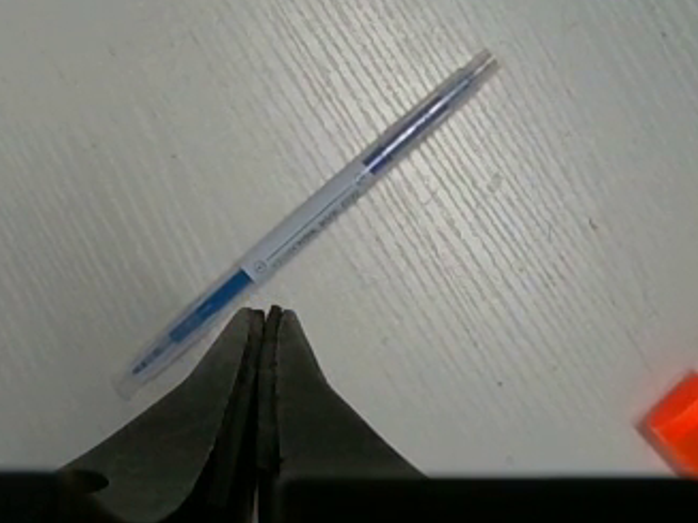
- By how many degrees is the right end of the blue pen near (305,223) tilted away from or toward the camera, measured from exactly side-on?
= 0°
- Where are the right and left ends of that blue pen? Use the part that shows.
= (492,56) and (119,388)
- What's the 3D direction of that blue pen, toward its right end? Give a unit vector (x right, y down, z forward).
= (0.75, -0.66, 0.01)
